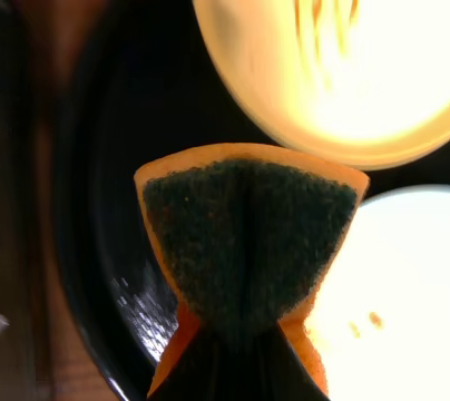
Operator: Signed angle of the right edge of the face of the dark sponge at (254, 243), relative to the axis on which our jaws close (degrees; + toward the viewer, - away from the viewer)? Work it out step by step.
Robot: Normal (right, down, forward): [0.07, 0.01, -1.00]
Line between the fingertips: [1.00, 0.01, -0.03]
Result: -6
